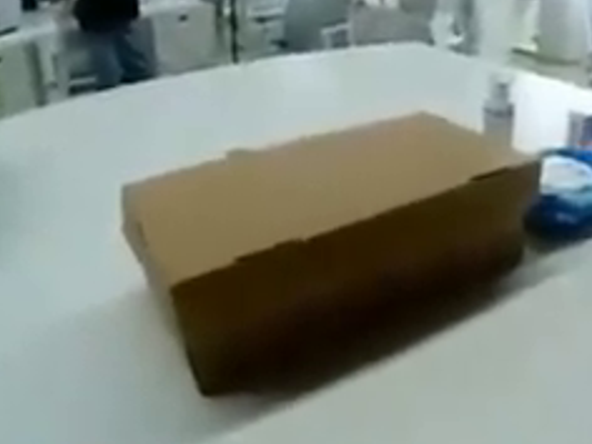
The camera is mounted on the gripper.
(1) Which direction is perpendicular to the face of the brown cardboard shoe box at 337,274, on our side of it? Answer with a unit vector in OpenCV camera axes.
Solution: x=0.44, y=0.42, z=-0.79
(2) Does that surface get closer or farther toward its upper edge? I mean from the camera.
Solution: closer
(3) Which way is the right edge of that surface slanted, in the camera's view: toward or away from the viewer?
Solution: away from the viewer
